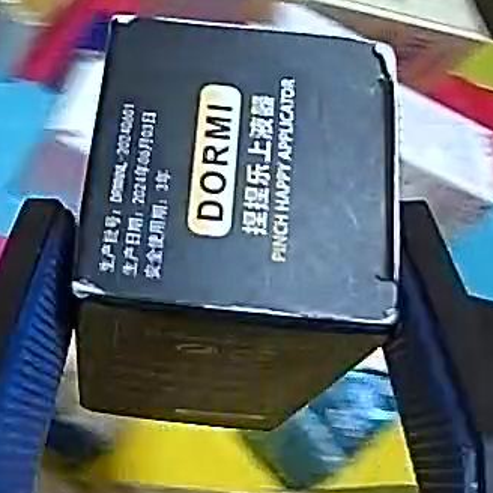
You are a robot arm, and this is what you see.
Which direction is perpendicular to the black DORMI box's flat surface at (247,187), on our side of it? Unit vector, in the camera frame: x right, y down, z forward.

[0.06, -0.37, -0.93]

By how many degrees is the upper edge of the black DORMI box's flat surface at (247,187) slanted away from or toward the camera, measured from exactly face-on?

25° away

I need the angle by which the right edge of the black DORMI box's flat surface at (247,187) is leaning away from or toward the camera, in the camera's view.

4° away

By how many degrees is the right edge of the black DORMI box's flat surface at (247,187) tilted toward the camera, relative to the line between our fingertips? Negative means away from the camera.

-1

